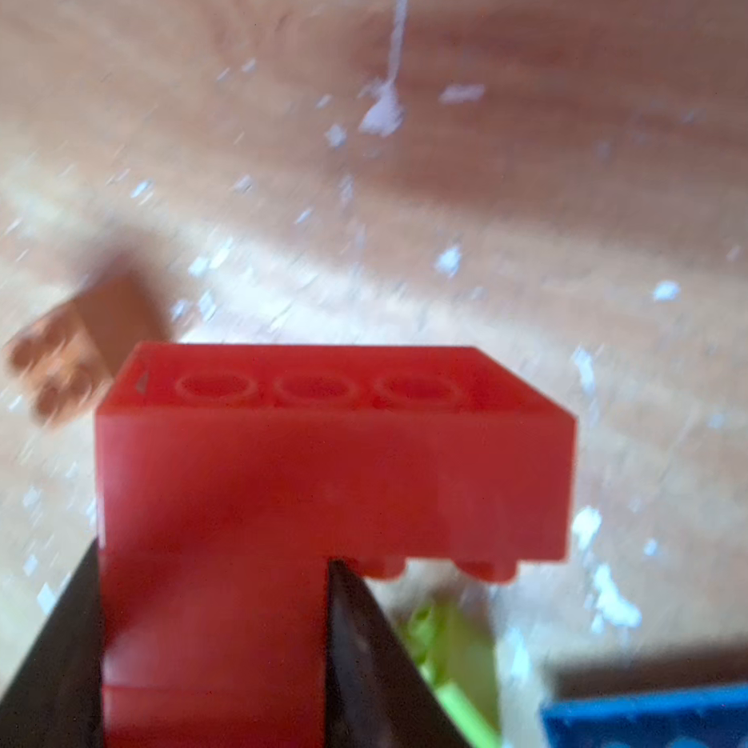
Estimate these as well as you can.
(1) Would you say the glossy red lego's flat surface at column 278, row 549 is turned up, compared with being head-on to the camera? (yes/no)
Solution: No.
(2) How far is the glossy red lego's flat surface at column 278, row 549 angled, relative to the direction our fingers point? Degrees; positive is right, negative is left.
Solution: -6
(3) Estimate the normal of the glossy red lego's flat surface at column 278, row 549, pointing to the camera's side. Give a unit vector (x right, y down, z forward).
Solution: (0.18, 0.25, -0.95)
